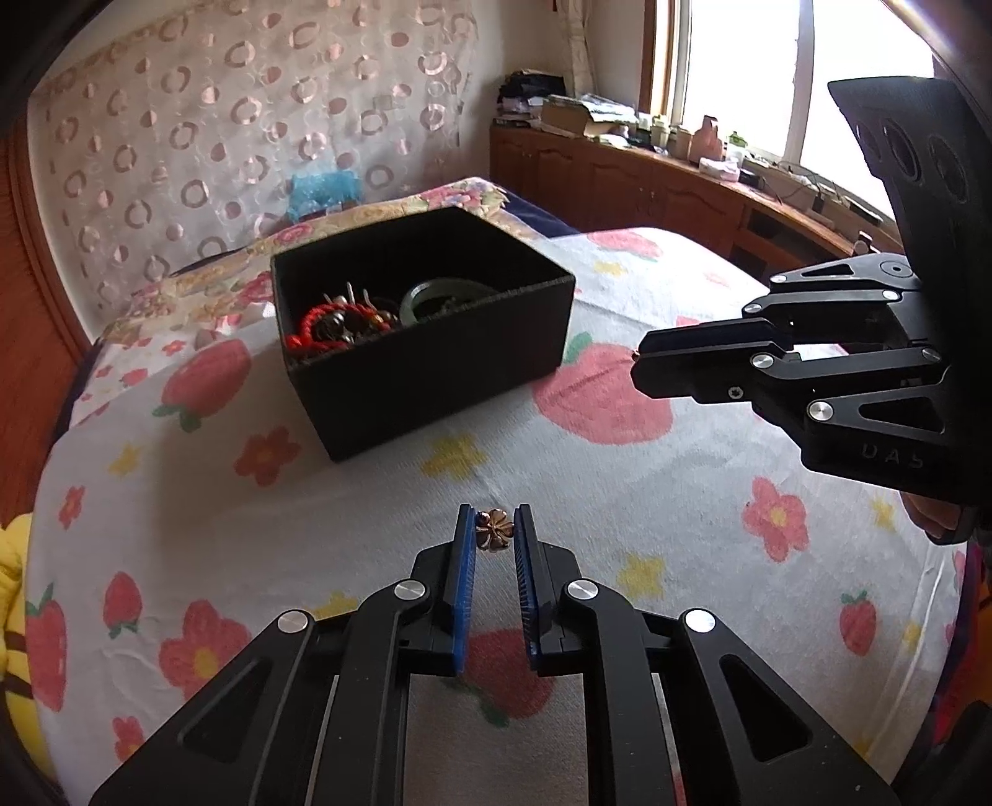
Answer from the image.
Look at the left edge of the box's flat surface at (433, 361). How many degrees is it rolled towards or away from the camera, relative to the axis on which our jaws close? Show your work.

Normal (right, down, forward): [0.52, 0.63, -0.58]
Line between the fingertips: [1.00, 0.01, 0.01]
Result: towards by 31°

